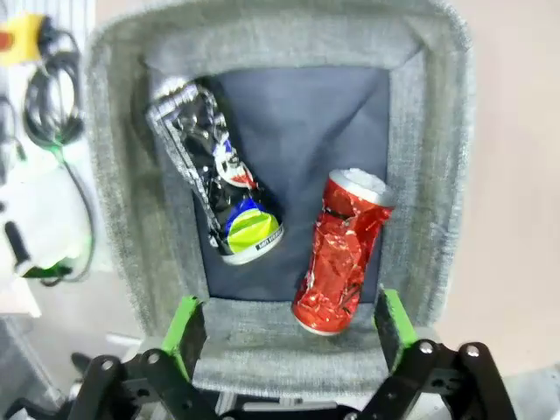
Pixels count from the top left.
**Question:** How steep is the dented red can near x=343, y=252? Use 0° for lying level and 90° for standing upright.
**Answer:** 5 deg

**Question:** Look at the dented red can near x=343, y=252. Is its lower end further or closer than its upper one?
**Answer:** further

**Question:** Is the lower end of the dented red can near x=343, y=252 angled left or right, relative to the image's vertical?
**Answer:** left

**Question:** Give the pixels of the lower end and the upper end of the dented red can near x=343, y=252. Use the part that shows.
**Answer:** x=318, y=334 and x=364, y=170

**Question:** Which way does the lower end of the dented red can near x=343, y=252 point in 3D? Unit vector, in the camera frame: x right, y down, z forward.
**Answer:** (-0.13, 0.89, 0.43)

